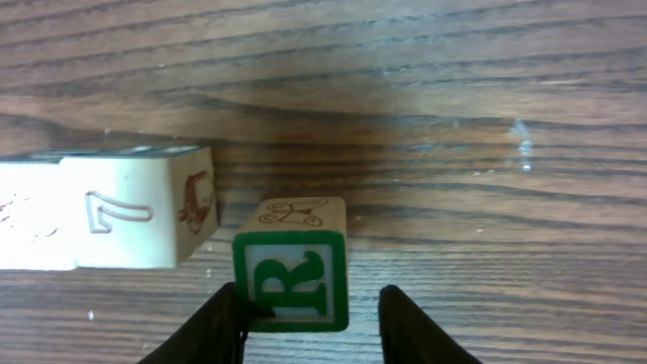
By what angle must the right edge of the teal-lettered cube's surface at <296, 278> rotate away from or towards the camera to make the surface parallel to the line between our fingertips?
Turn it away from the camera by 1 degree

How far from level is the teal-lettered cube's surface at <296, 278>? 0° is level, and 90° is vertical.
8 degrees

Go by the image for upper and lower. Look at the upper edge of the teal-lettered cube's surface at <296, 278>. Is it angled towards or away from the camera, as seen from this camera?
Towards

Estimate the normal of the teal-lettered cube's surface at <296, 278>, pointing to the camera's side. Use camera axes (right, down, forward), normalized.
(-0.02, 0.09, -1.00)

